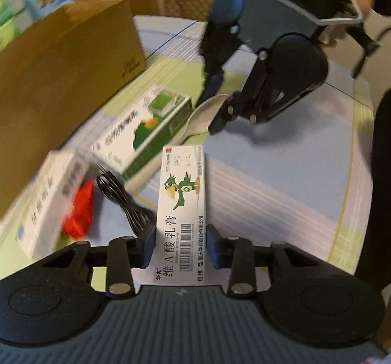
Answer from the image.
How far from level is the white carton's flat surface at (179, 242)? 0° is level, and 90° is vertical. 1°
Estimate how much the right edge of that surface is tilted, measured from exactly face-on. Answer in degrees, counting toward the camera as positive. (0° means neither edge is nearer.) 7
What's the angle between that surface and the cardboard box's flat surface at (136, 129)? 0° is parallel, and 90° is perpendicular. 1°
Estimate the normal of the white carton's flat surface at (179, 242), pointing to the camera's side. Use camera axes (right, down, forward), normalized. x=-0.05, y=-0.41, z=-0.91
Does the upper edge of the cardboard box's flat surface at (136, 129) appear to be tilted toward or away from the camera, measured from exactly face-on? Away
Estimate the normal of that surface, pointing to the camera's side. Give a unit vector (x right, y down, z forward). x=-0.06, y=-0.40, z=-0.91
